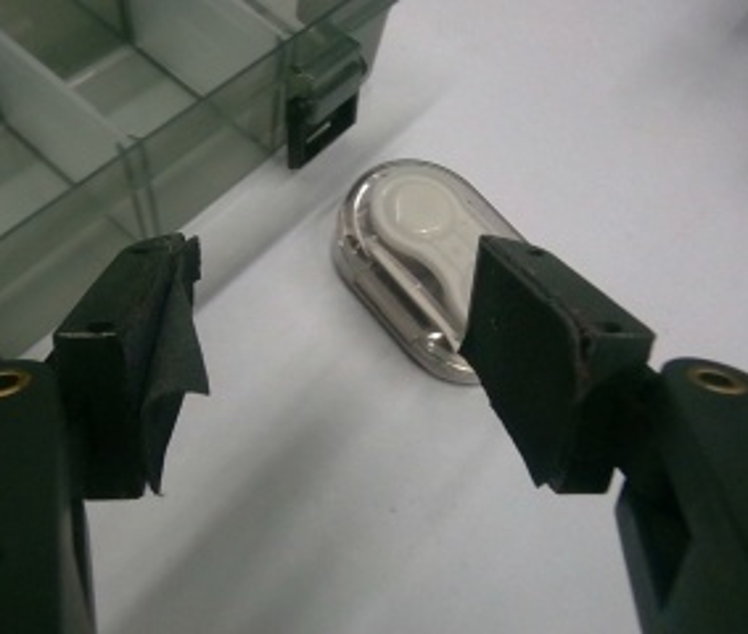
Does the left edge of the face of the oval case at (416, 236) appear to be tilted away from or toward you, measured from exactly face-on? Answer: Toward
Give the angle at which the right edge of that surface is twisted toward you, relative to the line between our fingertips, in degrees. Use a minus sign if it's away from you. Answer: -9
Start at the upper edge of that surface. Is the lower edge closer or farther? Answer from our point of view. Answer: Closer
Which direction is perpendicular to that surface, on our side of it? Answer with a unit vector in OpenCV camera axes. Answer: (0.27, -0.36, -0.89)
